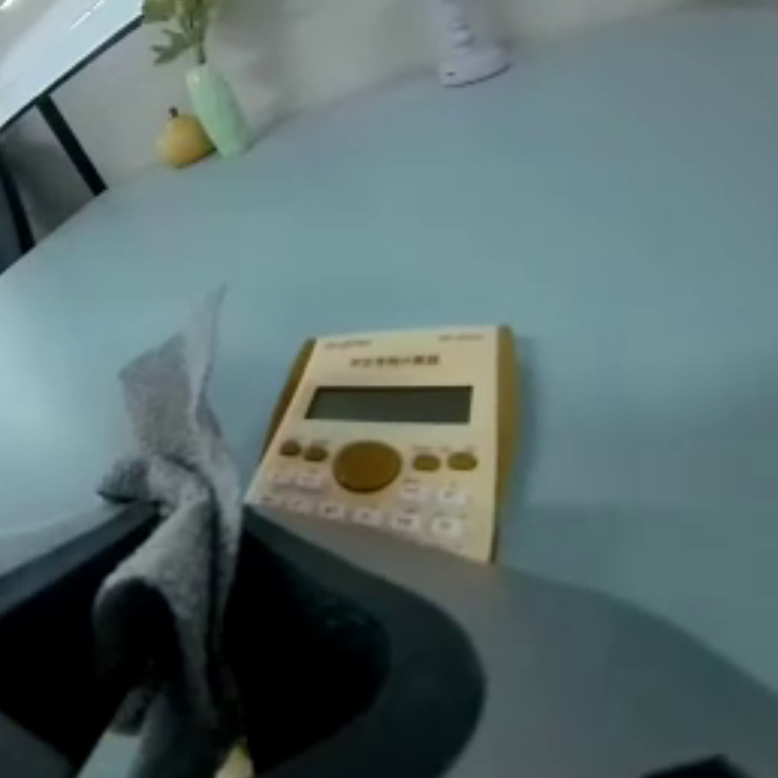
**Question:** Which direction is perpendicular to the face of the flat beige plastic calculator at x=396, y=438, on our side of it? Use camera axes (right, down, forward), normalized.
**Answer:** x=-0.24, y=-0.65, z=-0.72

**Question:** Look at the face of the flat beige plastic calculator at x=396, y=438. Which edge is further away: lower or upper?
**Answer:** Upper.

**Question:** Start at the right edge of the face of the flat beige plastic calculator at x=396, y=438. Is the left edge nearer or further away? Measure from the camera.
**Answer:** Further away.

